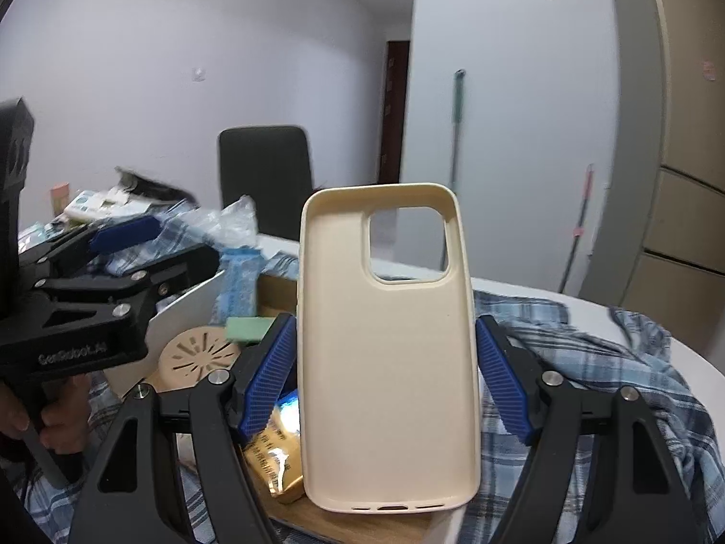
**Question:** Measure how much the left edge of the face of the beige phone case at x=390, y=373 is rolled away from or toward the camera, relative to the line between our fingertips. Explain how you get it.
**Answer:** Normal (right, down, forward): (-0.09, -0.43, -0.90)
Line between the fingertips: (1.00, 0.01, -0.06)
Result: away by 2°

